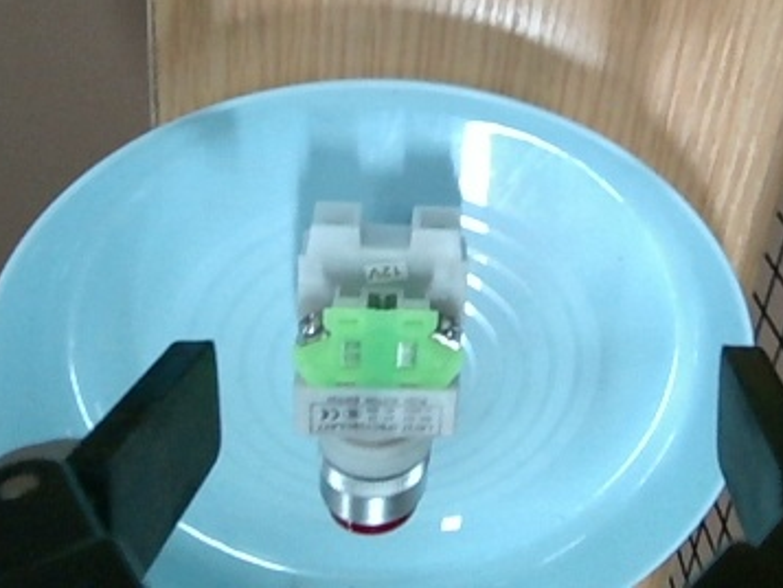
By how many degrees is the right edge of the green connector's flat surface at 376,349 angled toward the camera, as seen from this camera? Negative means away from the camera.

3

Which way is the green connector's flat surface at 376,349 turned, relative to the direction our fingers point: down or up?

Down

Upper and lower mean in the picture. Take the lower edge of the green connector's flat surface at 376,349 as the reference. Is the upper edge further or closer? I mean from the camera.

Closer

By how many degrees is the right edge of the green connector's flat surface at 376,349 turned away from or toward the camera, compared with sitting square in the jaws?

6° away

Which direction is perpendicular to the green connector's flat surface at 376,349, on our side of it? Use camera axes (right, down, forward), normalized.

(-0.03, 0.55, -0.83)

